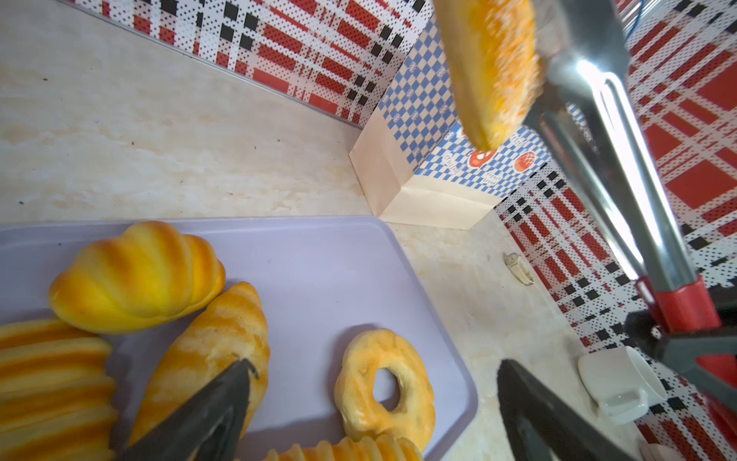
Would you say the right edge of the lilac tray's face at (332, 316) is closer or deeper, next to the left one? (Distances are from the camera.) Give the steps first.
Normal (right, down, forward): x=0.52, y=-0.59, z=-0.62
Result: Deeper.
